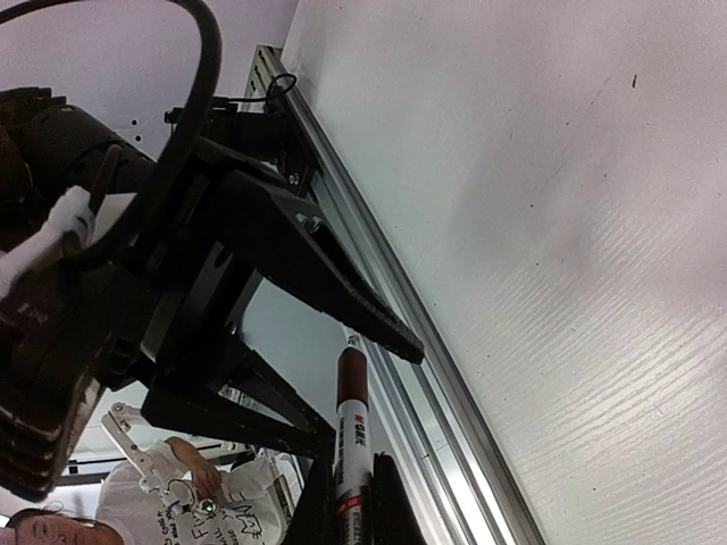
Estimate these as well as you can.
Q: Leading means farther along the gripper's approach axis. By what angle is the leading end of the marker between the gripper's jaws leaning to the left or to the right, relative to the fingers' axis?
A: 0 deg
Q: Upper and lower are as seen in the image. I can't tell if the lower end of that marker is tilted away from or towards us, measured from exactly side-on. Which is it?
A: towards us
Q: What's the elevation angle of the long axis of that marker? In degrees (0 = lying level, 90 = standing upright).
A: 29 deg
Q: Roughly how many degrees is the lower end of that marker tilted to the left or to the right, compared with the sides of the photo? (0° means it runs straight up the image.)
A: 0 deg
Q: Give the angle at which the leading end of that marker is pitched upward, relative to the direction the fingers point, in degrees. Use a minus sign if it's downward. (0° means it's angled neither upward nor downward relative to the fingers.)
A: -17
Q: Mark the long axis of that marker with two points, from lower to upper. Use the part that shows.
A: (353,544) and (354,348)
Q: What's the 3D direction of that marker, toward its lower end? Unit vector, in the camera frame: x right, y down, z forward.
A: x=0.02, y=0.17, z=-0.99
